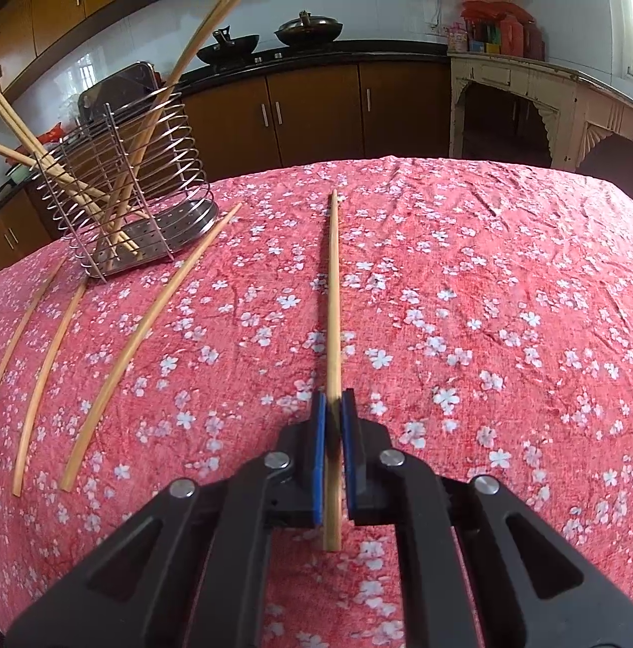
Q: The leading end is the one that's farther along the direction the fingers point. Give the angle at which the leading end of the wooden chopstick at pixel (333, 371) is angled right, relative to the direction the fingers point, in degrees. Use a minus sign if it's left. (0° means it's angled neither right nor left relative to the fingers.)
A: 0
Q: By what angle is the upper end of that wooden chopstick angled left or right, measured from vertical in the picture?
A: 0°.
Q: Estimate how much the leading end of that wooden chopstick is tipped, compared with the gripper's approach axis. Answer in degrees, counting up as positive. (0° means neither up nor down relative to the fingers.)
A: 34
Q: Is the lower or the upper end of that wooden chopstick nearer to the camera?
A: Lower.
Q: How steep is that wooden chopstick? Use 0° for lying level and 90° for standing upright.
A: 1°.
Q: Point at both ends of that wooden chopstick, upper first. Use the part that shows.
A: (334, 190) and (333, 551)
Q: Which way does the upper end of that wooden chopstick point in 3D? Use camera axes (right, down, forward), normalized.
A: x=0.04, y=-0.75, z=0.66
